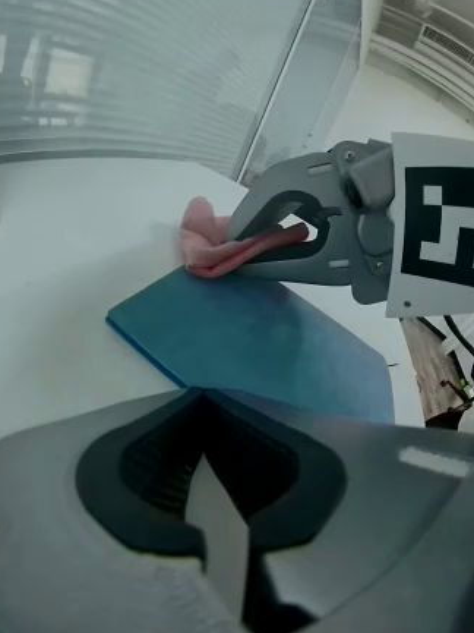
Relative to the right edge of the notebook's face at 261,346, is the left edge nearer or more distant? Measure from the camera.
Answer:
Nearer.
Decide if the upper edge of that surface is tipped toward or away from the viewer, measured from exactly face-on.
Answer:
Away.
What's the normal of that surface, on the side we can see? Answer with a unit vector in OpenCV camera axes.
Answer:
x=0.44, y=-0.62, z=-0.65
